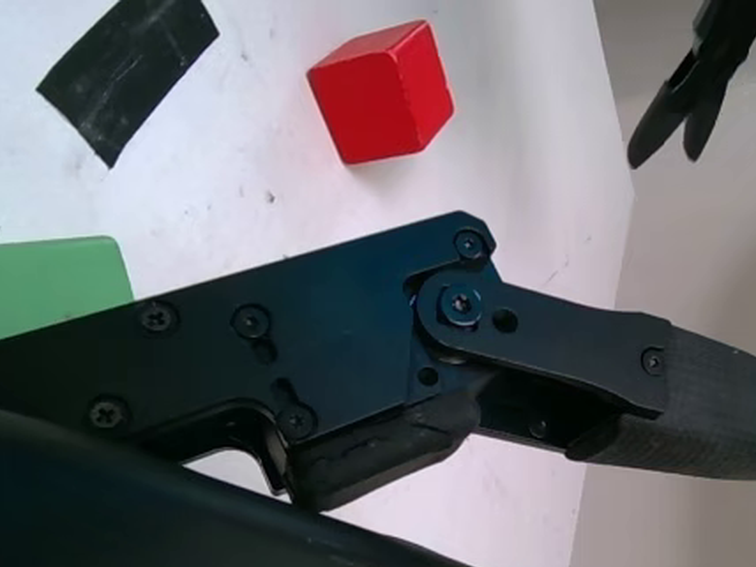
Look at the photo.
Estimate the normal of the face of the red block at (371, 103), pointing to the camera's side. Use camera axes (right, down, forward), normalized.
(-0.45, 0.54, -0.71)
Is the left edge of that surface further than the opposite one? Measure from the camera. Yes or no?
Yes
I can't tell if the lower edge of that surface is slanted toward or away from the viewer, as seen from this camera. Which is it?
Away from the viewer
